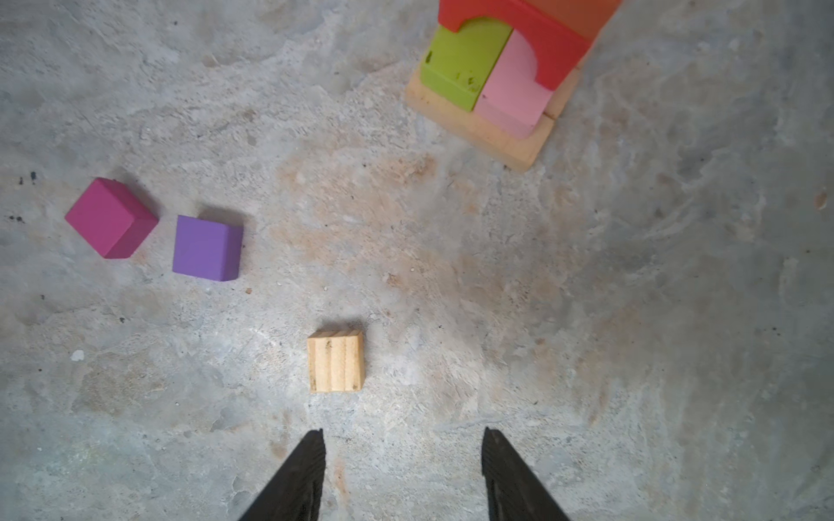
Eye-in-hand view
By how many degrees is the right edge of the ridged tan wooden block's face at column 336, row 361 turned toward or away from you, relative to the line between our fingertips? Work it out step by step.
Normal (right, down, forward): x=0.02, y=0.03, z=-1.00
Line between the fingertips: x=1.00, y=0.00, z=0.06
Result: toward by 2 degrees
